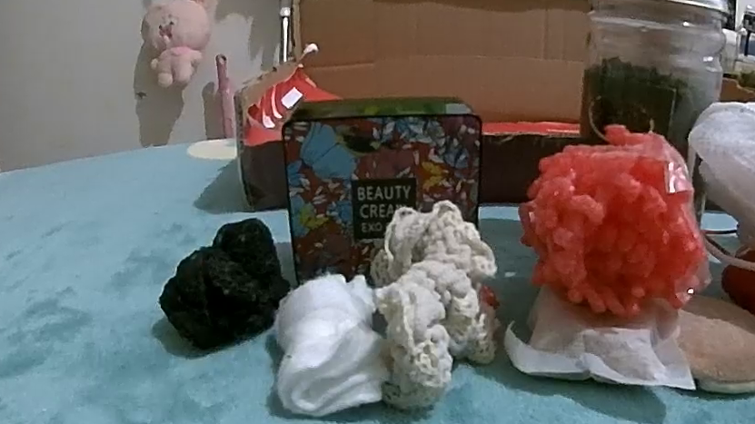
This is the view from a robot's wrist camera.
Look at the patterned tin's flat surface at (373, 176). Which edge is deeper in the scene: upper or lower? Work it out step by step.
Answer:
Normal (right, down, forward): [0.02, 0.34, -0.94]
Result: the lower edge
